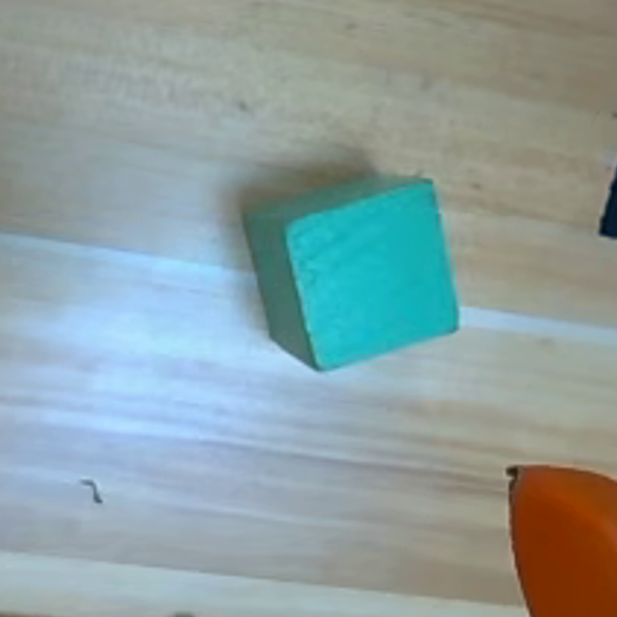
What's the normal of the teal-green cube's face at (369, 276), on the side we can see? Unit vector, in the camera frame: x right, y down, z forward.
[0.29, 0.14, -0.95]
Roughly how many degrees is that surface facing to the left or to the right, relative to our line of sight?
Right by 20 deg
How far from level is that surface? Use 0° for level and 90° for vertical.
1 deg
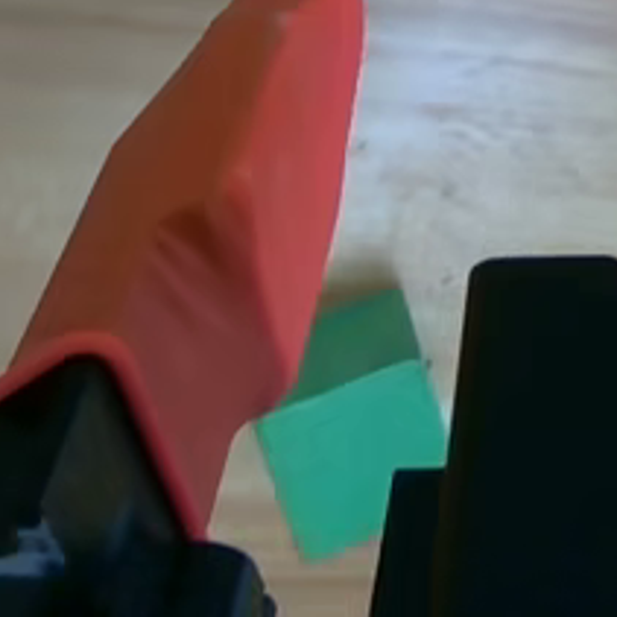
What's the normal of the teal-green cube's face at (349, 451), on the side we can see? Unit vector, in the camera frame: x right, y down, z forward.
[0.04, 0.40, -0.91]
